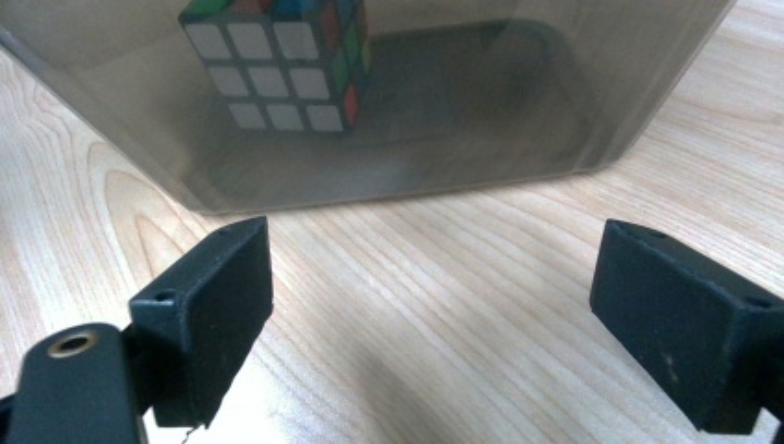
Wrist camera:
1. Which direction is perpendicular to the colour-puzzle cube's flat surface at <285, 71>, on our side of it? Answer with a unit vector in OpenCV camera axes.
[0.06, 0.84, -0.53]
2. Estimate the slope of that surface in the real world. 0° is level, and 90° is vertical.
87 deg
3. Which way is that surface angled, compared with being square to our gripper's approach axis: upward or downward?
Down
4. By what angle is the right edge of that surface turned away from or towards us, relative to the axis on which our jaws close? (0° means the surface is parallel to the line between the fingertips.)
Away by 4 deg
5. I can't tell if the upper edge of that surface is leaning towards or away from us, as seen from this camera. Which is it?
Towards
